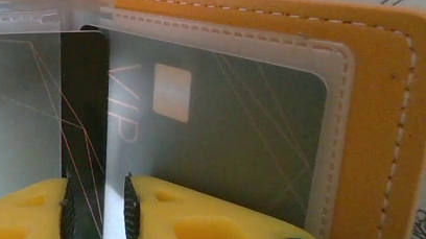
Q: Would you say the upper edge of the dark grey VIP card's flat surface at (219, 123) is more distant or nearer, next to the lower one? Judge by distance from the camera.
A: Nearer
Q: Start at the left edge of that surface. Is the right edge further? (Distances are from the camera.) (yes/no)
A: No
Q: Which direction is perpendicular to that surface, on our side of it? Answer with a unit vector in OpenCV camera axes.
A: x=-0.48, y=0.31, z=-0.82
